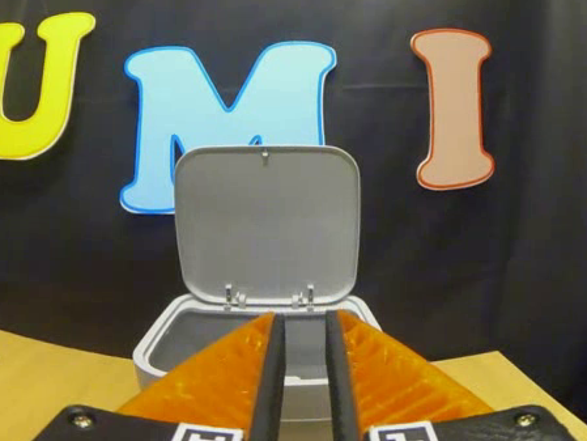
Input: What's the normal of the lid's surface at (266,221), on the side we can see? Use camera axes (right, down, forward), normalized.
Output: [0.04, 0.33, -0.94]
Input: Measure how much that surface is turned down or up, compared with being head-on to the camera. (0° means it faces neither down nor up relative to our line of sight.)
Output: down by 19 degrees
